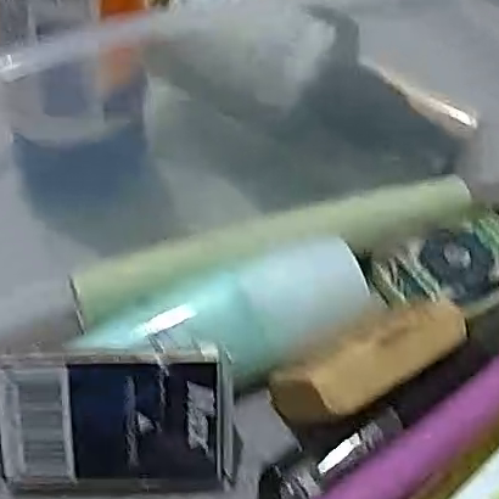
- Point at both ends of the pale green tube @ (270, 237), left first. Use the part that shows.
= (72, 289) and (470, 194)
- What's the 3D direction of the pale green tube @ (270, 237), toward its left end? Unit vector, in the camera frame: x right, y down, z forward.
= x=-0.92, y=0.22, z=-0.32
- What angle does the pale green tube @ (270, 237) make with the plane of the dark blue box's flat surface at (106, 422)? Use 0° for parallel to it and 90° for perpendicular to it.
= 18°
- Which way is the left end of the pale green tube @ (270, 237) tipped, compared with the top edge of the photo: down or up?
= down
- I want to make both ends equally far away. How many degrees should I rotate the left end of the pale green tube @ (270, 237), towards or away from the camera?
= turn it away from the camera by 22°
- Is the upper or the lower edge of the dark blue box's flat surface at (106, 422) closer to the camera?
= upper
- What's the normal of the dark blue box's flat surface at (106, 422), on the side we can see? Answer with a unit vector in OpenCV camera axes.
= x=0.05, y=0.16, z=-0.99
